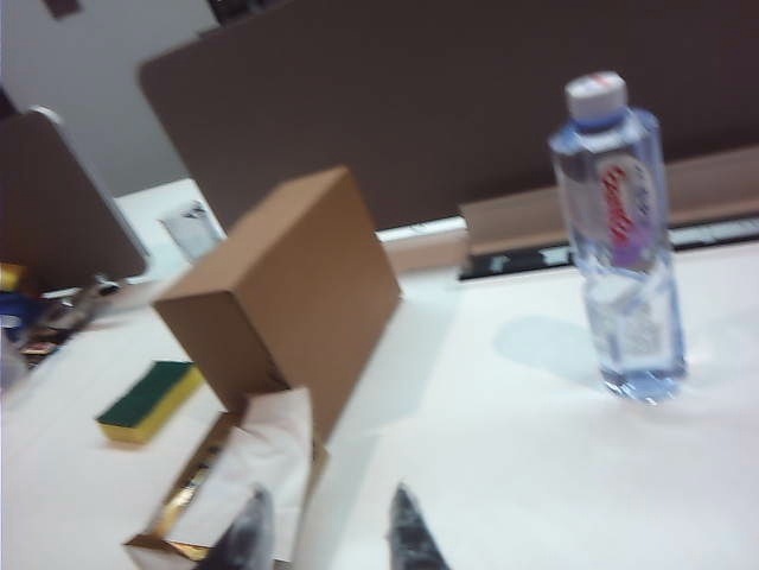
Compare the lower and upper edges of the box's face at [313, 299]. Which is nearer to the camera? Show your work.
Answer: Normal (right, down, forward): x=0.87, y=-0.12, z=-0.49
Result: the lower edge
